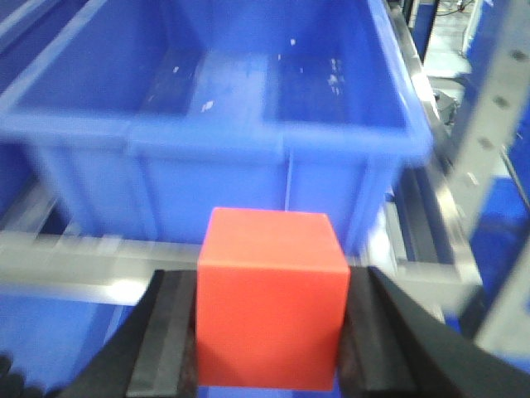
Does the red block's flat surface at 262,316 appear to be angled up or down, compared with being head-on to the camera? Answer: down
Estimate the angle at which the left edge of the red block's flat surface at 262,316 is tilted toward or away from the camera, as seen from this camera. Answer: toward the camera by 2 degrees
